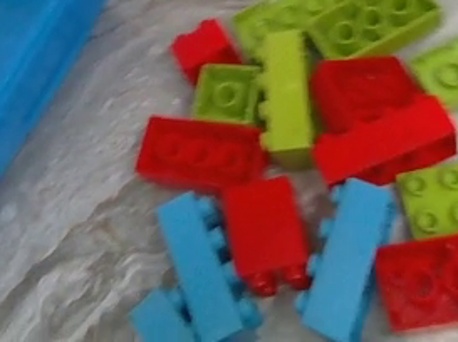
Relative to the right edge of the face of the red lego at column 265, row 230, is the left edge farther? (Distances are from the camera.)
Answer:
Yes.
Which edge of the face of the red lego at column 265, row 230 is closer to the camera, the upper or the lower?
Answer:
Lower.
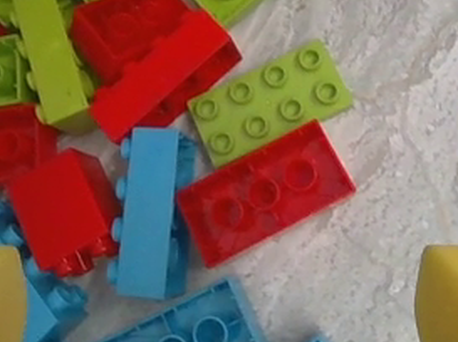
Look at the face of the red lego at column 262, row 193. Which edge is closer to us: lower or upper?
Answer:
Lower.
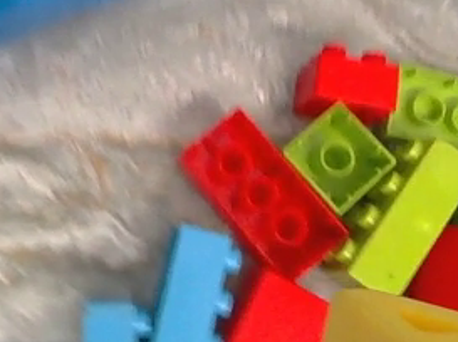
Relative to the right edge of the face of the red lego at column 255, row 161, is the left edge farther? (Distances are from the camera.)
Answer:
No.
